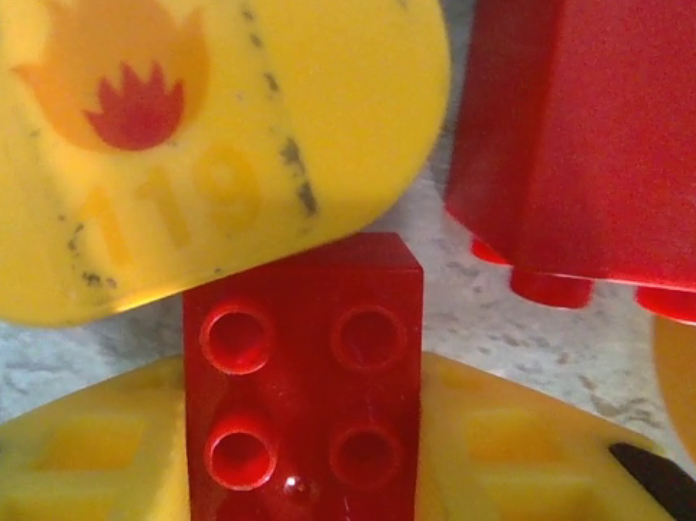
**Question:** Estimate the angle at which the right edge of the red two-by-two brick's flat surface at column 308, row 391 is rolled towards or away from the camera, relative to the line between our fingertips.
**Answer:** 0°

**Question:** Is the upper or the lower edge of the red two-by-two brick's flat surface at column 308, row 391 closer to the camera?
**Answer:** upper

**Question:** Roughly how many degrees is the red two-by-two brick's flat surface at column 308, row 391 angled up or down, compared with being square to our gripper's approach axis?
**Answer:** 20° up

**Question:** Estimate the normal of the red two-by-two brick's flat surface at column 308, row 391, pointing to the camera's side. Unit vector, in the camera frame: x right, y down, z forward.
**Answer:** (0.09, 0.25, -0.96)

